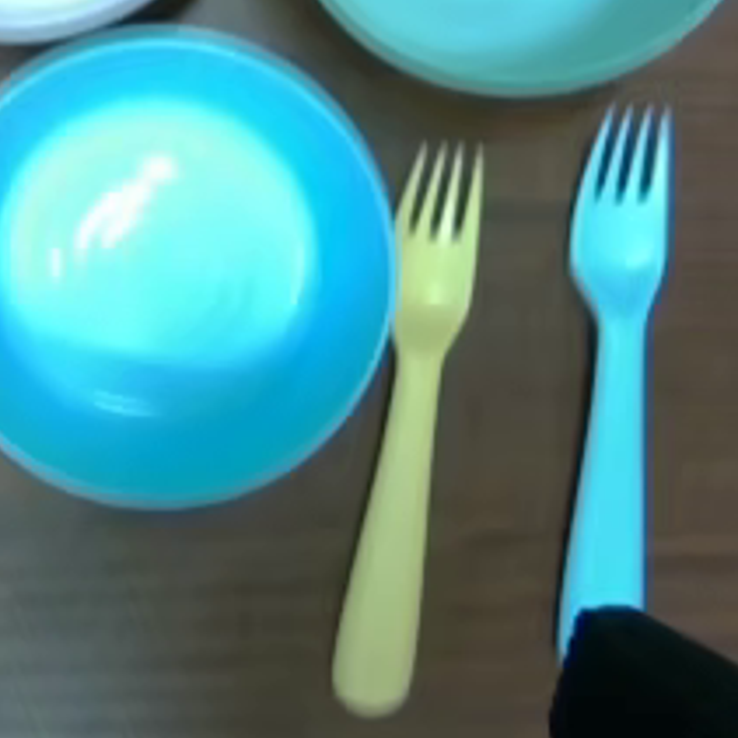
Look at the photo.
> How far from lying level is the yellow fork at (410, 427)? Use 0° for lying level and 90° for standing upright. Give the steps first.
Ends: upper (452, 147); lower (365, 717)
Axis, lower to upper (right, down, forward): [0.16, -0.99, -0.06]
Up: [0.19, 0.11, -0.98]
Result: 1 deg
